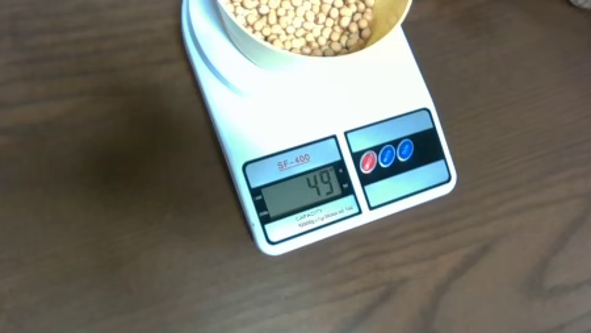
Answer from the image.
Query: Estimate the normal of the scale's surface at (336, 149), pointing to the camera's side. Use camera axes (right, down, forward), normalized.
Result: (0.25, -0.22, -0.94)
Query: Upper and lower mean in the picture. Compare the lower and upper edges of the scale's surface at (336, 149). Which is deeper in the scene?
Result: Upper
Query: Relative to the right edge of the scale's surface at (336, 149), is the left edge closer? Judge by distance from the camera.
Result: Yes
